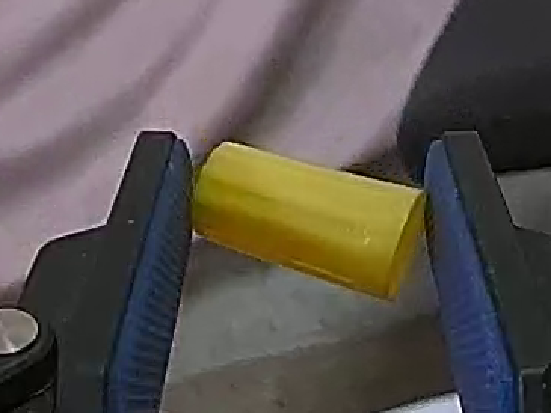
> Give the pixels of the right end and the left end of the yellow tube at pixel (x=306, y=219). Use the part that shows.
(x=420, y=258) and (x=193, y=177)
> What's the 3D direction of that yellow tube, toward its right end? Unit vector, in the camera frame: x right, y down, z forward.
[0.88, 0.33, -0.36]
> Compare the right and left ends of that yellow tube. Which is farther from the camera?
left
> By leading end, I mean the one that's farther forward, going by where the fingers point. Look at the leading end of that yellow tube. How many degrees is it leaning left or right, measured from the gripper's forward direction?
63 degrees left
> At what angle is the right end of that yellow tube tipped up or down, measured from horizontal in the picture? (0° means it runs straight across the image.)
20 degrees down
